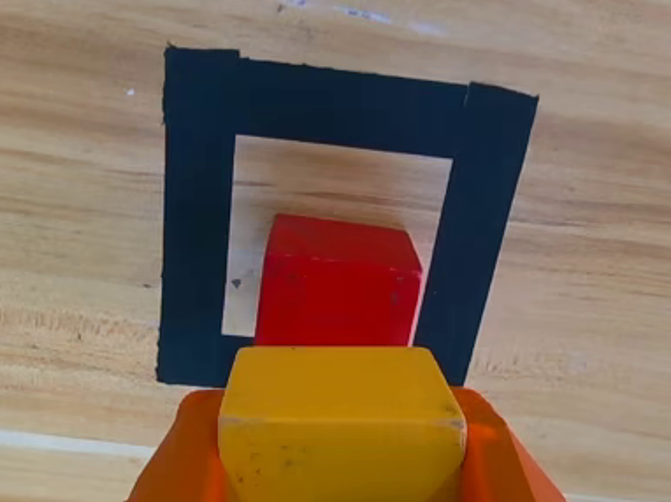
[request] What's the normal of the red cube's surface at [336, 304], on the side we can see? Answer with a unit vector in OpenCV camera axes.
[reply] x=0.05, y=0.27, z=-0.96
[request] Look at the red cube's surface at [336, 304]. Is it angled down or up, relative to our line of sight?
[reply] Down.
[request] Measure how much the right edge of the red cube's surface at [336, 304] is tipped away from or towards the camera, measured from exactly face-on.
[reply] 3° away.
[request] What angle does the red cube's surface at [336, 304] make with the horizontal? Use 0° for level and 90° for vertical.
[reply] 2°.
